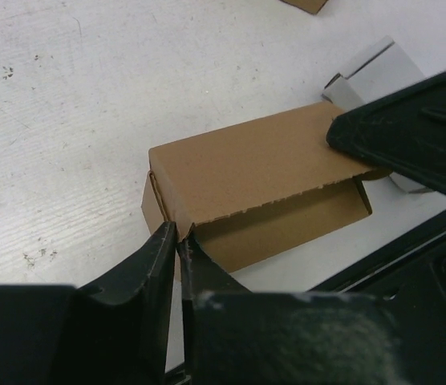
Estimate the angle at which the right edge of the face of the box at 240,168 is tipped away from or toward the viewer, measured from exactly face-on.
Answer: Away from the viewer by 5 degrees
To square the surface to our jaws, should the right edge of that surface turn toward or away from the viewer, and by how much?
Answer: Turn it away from the viewer by 3 degrees
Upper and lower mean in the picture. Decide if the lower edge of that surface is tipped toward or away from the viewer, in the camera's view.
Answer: Toward the viewer
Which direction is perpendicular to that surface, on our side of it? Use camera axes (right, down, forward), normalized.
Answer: [0.03, -0.71, -0.70]
